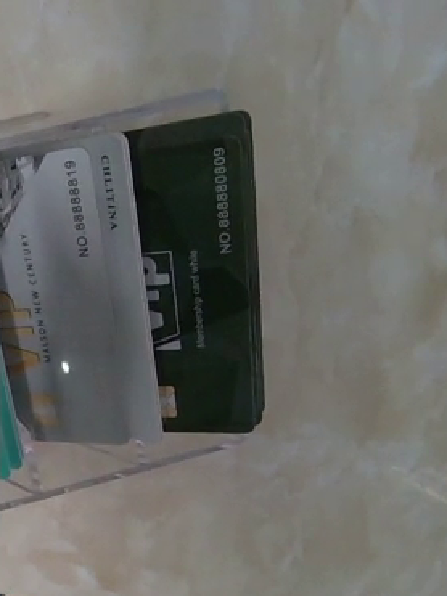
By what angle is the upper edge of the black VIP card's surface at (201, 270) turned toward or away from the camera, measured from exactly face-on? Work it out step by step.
Normal (right, down, forward): x=-0.08, y=0.33, z=-0.94
Result: Toward by 17°.

